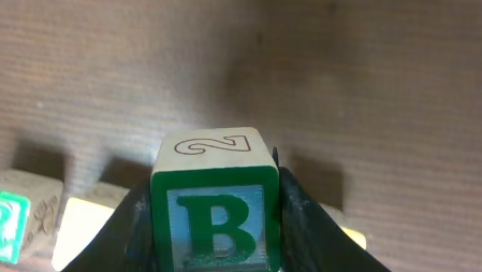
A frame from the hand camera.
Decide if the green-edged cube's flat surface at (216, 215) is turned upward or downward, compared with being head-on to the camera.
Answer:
downward
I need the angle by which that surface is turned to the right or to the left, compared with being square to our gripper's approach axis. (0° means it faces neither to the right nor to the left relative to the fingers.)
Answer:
3° to the right
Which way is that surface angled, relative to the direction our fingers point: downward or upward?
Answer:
upward
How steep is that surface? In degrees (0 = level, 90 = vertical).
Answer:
9°
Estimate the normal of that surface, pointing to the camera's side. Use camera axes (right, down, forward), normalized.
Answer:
x=0.14, y=0.19, z=-0.97
